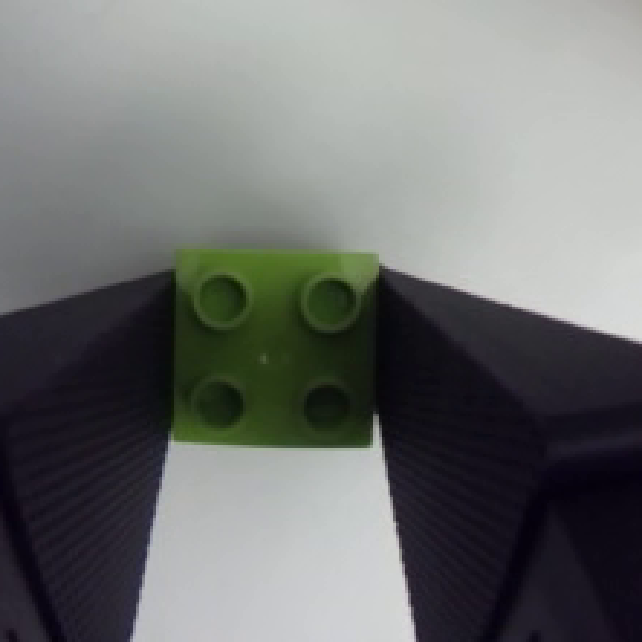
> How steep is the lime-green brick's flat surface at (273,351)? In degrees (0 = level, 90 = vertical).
4°.
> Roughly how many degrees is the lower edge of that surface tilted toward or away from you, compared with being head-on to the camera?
Away by 12°.
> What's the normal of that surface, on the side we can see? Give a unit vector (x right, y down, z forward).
[0.04, 0.16, -0.99]
